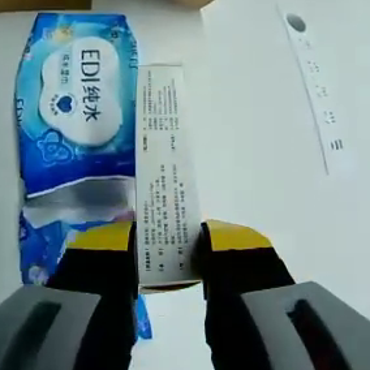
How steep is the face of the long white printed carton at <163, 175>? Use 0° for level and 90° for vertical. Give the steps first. Normal (right, down, forward): x=0.11, y=-0.31, z=-0.95
Up: x=0.29, y=-0.12, z=-0.95
Result: 15°
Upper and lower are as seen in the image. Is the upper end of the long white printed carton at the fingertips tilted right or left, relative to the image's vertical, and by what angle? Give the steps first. Ends: upper <160, 65>; lower <170, 290>
Result: 3° left
